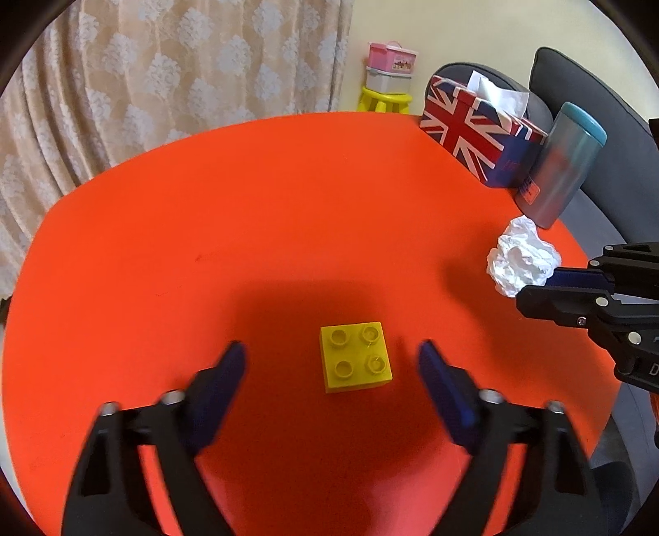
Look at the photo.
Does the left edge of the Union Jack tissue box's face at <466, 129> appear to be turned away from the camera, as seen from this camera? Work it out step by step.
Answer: Normal (right, down, forward): (-0.95, 0.22, -0.23)
Result: yes
